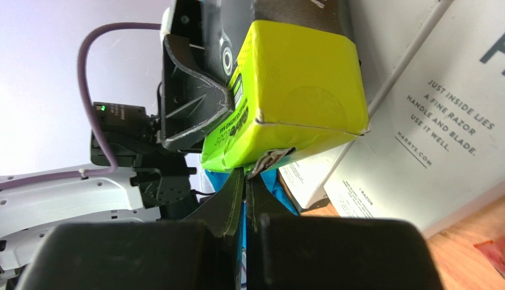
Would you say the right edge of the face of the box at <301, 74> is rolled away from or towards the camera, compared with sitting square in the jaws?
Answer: away
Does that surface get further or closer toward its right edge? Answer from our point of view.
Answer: further
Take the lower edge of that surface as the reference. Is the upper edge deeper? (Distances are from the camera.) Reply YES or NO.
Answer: YES
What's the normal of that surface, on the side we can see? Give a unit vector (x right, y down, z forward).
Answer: (0.23, -0.22, -0.95)
